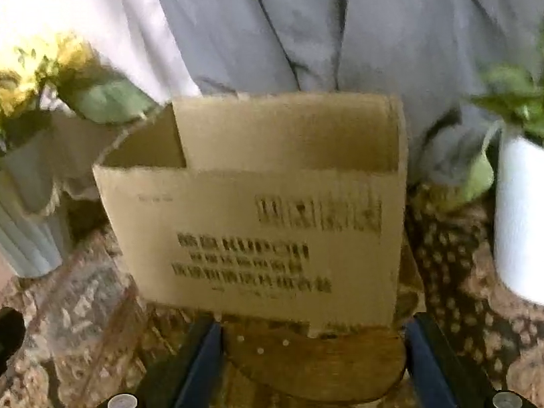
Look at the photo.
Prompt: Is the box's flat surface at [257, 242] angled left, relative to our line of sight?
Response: Yes.

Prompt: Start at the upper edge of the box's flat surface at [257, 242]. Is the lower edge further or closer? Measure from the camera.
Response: Further.

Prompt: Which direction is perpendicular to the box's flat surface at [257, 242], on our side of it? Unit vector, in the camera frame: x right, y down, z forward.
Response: [-0.25, 0.58, -0.77]

